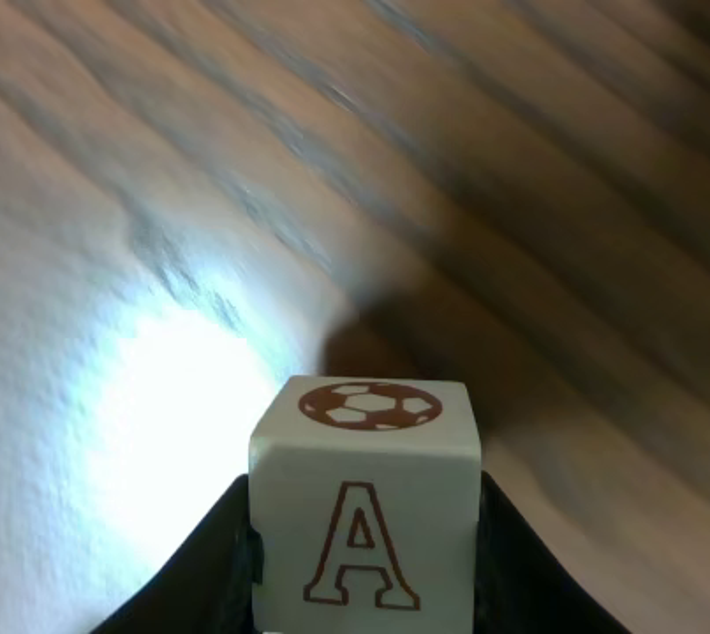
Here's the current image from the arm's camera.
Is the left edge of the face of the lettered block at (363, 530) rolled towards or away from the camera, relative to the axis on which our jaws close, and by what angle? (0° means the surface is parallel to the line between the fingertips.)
Away by 3°.
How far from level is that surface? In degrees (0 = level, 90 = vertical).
7°.
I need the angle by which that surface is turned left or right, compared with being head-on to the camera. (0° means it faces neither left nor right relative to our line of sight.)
Left by 3°.
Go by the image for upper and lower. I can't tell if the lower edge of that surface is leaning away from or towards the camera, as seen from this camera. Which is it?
Away.
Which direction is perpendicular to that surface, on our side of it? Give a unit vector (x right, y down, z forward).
(-0.06, 0.15, -0.99)
